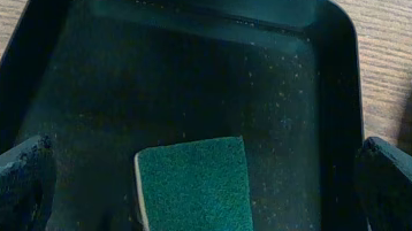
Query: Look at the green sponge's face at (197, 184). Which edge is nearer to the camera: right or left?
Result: Left
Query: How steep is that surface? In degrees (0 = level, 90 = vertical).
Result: 5 degrees
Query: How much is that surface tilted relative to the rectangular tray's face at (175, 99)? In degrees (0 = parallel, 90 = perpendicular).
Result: 4 degrees
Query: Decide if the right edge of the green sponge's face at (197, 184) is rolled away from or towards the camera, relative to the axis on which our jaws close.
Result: Away
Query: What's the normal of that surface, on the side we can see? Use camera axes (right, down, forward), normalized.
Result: (0.18, -0.23, -0.96)
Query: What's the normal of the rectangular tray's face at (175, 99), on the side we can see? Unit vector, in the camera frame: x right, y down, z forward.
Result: (0.15, -0.29, -0.95)
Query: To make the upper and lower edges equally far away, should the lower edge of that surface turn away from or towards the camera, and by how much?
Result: Turn it 19 degrees away from the camera
